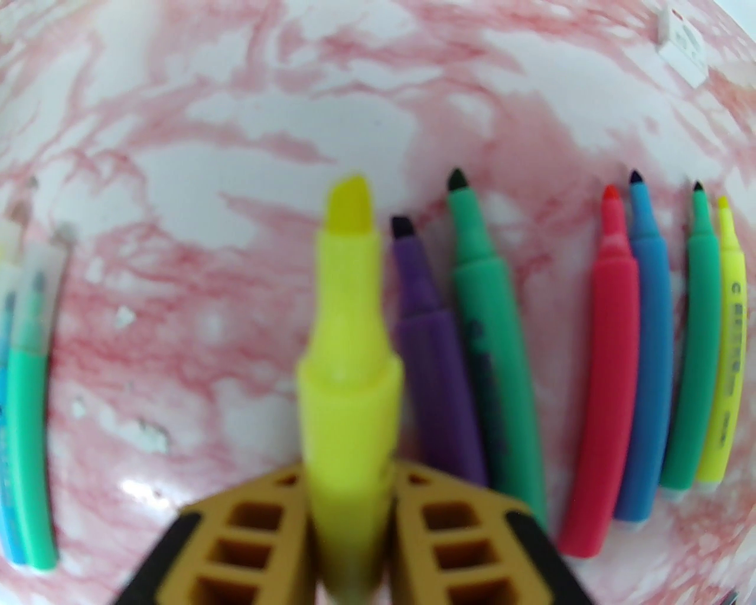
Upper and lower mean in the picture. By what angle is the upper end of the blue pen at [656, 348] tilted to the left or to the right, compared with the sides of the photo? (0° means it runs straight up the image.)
0 degrees
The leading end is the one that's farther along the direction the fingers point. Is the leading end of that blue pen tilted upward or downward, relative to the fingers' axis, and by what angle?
53 degrees up
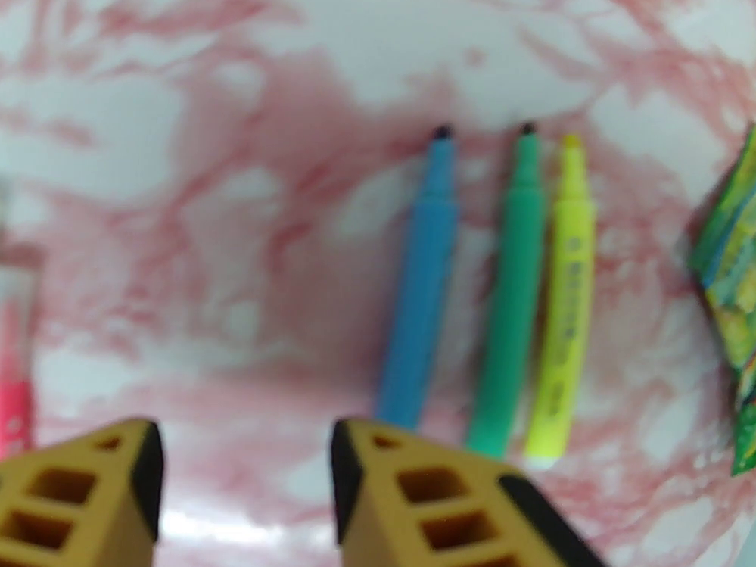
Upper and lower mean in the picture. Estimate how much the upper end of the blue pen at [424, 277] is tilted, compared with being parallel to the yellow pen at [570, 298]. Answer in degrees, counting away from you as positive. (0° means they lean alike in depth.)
0
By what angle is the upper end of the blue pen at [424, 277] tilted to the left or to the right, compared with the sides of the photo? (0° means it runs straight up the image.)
10 degrees right
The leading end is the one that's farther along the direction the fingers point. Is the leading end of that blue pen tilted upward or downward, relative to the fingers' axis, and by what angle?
55 degrees up
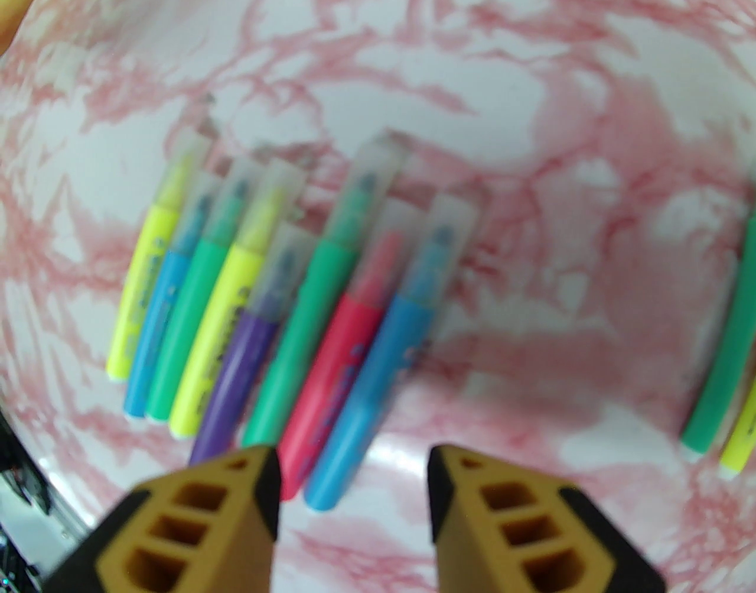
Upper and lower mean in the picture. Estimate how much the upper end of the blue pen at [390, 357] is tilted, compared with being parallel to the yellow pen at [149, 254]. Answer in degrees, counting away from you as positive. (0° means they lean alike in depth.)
0
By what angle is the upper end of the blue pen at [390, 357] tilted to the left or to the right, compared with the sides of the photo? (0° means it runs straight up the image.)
26 degrees right
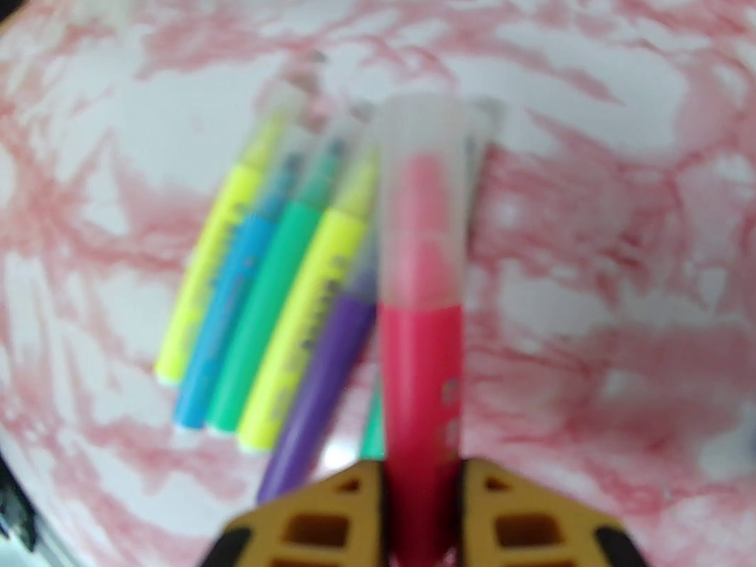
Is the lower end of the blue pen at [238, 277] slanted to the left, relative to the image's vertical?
yep
